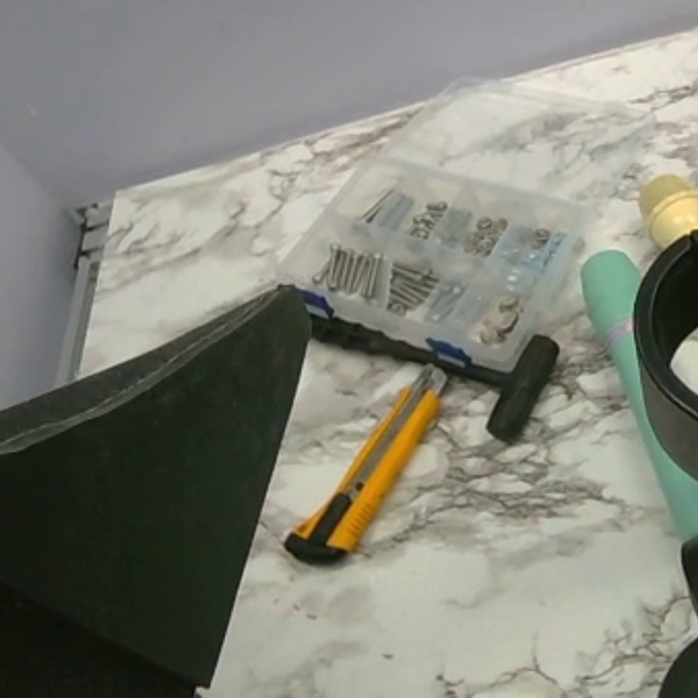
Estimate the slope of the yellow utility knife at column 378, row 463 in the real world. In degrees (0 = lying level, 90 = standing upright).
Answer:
2 deg.
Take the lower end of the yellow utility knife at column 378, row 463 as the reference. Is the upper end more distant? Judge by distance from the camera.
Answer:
Yep.
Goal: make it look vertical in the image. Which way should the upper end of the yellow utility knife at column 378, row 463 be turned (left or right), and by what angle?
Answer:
Turn it 33 deg left.
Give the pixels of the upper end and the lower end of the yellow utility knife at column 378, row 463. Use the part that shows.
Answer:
column 440, row 369 and column 311, row 567
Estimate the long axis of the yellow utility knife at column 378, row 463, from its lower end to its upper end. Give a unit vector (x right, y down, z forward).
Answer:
(0.55, -0.77, 0.32)
